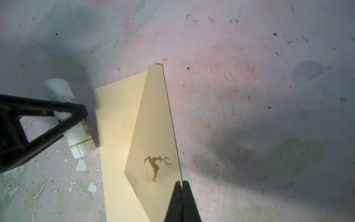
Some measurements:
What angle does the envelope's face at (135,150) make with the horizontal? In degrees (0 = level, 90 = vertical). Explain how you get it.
Normal (right, down, forward): x=-0.29, y=-0.12, z=-0.95
Up: x=-0.28, y=-0.12, z=-0.95
Result: 0 deg.

